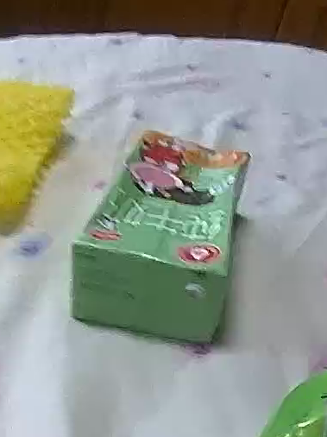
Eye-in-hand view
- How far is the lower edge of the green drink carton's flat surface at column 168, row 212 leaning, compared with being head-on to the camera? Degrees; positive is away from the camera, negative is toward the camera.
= -57
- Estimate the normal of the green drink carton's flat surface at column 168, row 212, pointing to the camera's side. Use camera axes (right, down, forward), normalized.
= [0.12, -0.83, -0.55]
